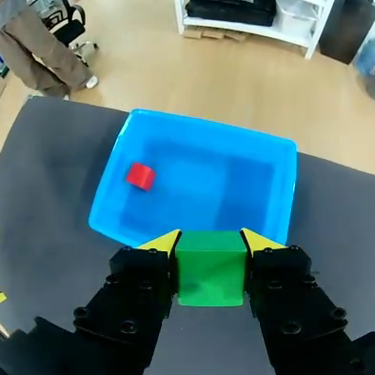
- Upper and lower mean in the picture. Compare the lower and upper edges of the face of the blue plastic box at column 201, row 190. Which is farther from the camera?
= Upper.
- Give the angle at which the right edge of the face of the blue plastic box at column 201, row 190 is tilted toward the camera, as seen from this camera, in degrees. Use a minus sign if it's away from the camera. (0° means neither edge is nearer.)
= 4
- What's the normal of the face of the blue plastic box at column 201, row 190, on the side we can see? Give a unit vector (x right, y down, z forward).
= [-0.13, -0.20, -0.97]
